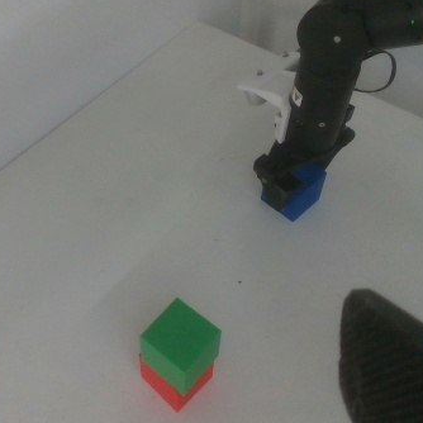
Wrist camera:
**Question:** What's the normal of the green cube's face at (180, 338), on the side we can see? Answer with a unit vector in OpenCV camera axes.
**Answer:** [0.01, -0.60, -0.80]

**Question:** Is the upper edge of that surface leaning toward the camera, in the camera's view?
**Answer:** No.

